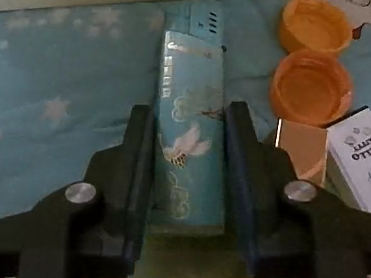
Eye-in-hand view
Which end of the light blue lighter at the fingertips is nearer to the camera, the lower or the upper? Lower
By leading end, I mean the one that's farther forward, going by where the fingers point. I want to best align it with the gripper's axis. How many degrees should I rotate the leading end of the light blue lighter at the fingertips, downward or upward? Turn it 35° down
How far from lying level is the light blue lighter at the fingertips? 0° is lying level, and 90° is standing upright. 1°
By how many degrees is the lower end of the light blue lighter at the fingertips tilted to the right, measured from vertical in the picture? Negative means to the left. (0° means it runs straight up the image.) 1
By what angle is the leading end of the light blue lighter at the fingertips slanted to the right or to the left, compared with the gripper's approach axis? 1° left
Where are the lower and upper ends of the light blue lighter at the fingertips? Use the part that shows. (189, 236) and (188, 26)
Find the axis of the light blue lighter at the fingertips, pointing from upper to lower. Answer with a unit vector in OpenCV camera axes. (0.00, 0.93, -0.37)
